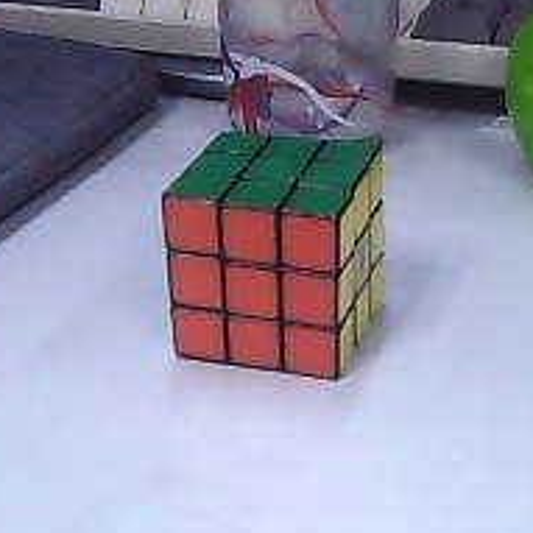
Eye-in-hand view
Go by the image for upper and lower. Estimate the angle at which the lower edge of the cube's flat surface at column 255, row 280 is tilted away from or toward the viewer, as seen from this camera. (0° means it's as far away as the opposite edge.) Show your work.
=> Normal (right, down, forward): x=-0.32, y=0.44, z=-0.84
Result: 29 degrees away.
